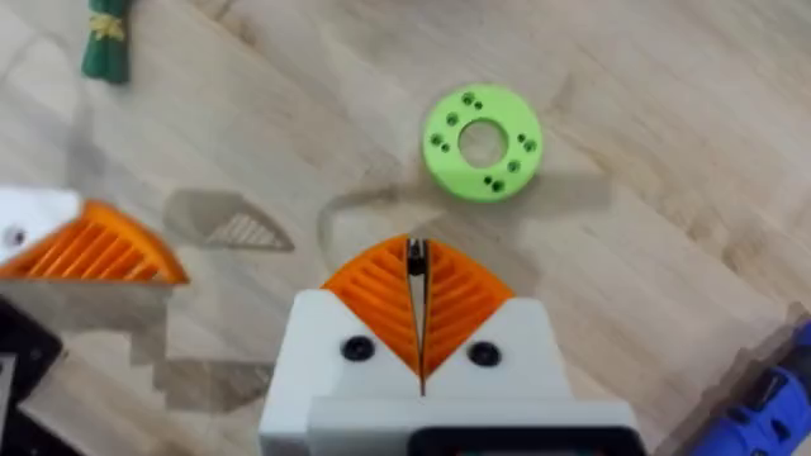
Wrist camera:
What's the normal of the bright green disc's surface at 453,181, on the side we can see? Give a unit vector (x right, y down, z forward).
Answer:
(-0.03, 0.09, -1.00)
